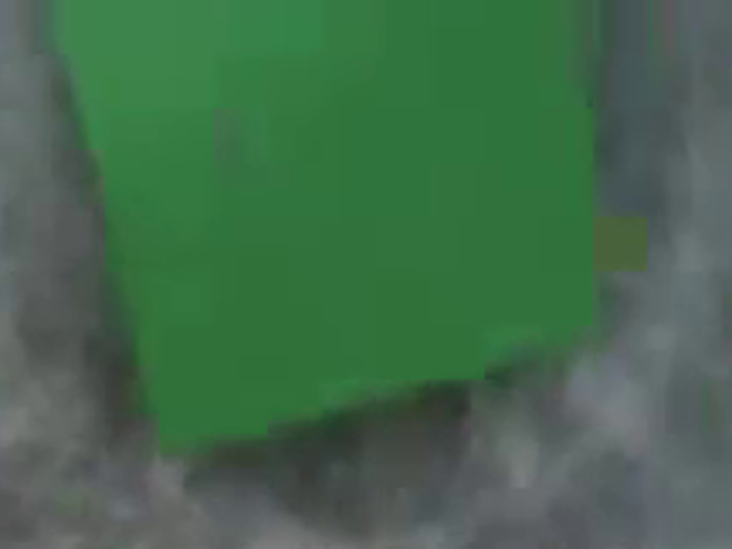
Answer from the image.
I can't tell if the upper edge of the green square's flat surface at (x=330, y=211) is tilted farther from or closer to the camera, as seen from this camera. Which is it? Closer to the camera
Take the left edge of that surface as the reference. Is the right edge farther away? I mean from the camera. Yes
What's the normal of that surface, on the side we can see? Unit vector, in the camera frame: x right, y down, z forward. (0.25, 0.22, -0.94)
